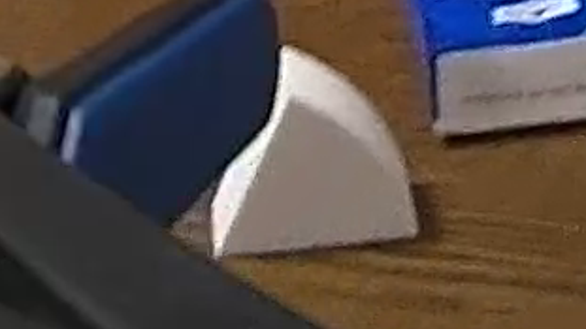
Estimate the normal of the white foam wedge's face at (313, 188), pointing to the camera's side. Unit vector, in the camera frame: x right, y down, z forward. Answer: x=0.02, y=0.53, z=-0.85
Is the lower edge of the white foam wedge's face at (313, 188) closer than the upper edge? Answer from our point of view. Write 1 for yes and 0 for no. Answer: 0
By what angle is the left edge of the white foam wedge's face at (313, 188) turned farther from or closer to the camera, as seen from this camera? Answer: closer to the camera by 2 degrees
